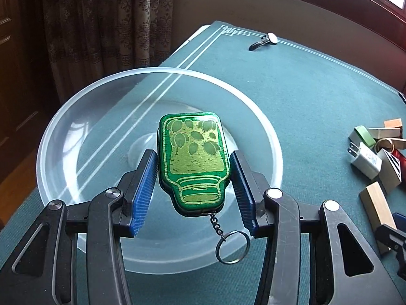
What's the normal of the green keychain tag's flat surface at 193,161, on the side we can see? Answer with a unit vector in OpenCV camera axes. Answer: x=0.09, y=-0.41, z=-0.91
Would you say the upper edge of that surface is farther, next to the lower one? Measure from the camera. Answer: Yes
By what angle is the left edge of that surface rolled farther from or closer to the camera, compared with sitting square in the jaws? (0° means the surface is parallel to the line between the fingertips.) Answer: Closer to the camera by 2°
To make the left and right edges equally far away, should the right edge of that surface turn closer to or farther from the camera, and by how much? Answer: Turn it closer to the camera by 3°
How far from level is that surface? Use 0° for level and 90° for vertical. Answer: 12°
